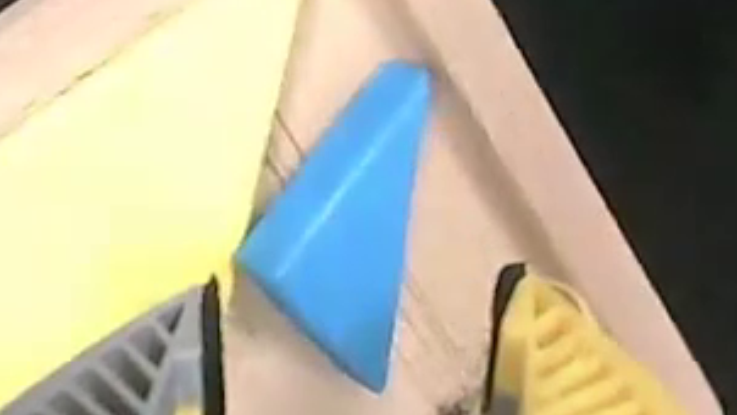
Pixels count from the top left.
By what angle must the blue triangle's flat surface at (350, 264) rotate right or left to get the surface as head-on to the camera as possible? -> turn it 41° left
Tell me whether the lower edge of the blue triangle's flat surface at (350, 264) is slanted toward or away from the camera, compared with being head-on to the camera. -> away
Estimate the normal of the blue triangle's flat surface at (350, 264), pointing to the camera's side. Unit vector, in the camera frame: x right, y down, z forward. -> (0.62, 0.33, -0.71)
